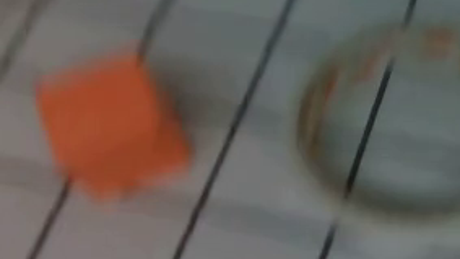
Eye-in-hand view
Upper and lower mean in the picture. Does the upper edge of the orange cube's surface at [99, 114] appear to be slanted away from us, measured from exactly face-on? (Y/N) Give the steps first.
Normal (right, down, forward): [-0.24, -0.48, -0.85]
Result: Y
